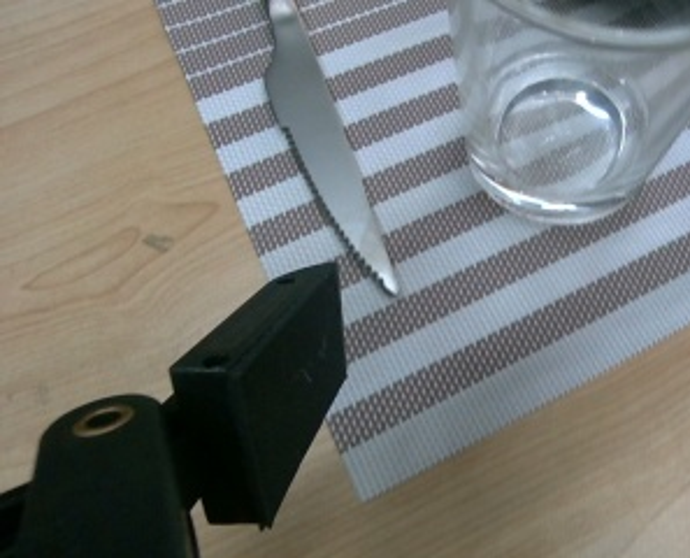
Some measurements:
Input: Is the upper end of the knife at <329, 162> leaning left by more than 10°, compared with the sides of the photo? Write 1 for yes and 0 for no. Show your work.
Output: Ends: upper <263, 1>; lower <385, 298>
Result: 1
